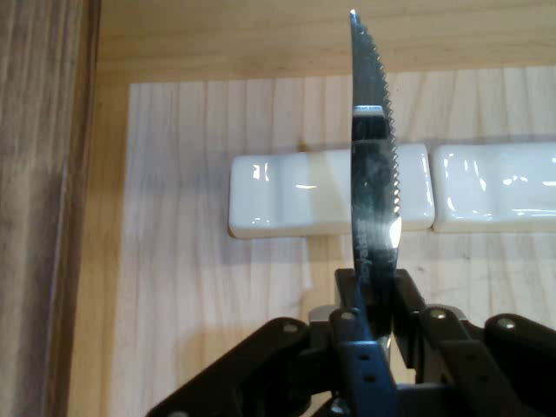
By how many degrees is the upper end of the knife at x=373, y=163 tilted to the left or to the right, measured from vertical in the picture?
3° to the left.

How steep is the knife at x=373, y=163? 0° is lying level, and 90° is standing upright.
13°.

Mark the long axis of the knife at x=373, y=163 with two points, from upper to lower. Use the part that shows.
x=366, y=9 and x=380, y=309

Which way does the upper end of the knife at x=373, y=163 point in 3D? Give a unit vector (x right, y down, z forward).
[-0.05, -1.00, 0.00]

